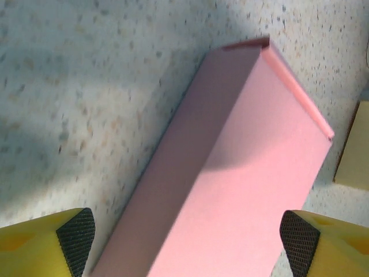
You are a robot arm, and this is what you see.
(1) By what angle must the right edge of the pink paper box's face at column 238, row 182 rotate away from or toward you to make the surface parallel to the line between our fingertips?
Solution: turn it 33 deg toward me
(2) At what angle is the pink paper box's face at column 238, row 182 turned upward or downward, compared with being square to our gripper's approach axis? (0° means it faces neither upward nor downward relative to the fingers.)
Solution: 12 deg upward
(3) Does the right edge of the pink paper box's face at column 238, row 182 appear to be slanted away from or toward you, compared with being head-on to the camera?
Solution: away from me
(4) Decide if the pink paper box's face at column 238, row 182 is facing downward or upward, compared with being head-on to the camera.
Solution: downward
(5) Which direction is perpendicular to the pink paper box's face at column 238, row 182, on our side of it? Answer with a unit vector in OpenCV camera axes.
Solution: [0.52, 0.22, -0.83]
